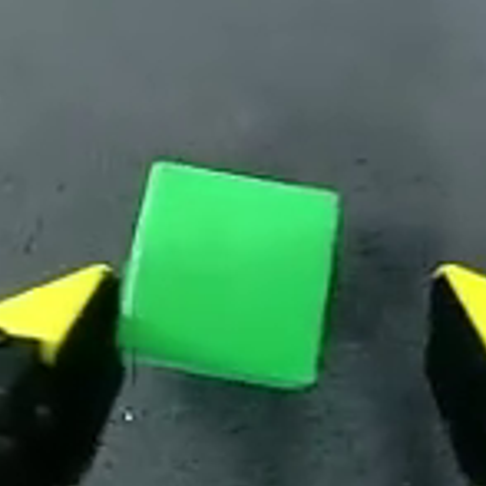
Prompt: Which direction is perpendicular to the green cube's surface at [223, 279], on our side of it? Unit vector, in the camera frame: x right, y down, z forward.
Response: [0.09, -0.20, -0.97]

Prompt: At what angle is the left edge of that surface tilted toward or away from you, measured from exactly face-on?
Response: toward by 3°

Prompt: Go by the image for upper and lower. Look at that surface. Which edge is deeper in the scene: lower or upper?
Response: upper

